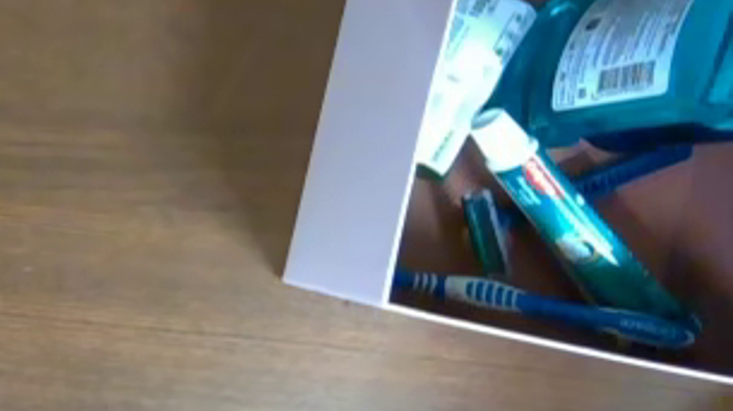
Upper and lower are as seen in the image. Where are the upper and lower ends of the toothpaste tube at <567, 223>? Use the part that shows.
<475, 117> and <671, 342>
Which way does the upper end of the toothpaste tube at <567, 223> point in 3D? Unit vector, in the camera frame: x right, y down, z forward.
x=-0.59, y=-0.72, z=-0.37
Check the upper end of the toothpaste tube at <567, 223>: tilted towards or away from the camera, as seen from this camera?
towards
